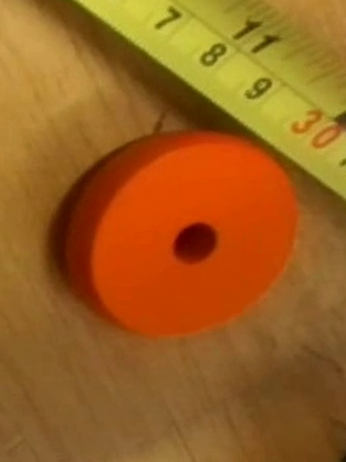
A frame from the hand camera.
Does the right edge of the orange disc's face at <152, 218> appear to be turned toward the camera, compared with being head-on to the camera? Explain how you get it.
Normal (right, down, forward): (0.49, 0.27, -0.83)
Result: No.
